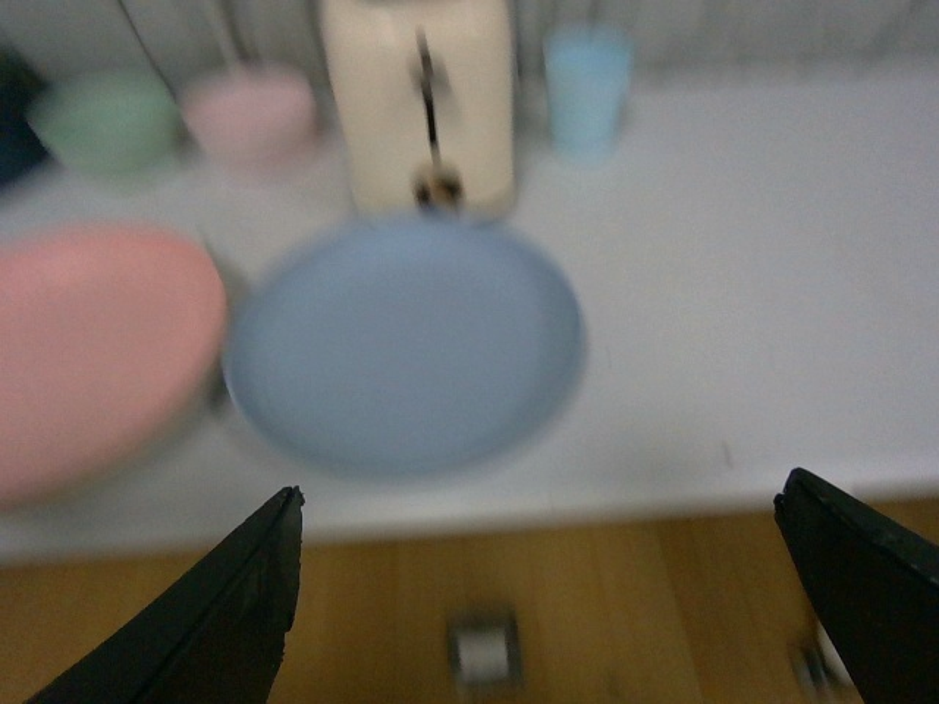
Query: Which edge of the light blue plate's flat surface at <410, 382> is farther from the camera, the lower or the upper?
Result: upper
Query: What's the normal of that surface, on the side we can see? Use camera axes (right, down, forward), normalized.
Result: [-0.04, -0.71, -0.71]
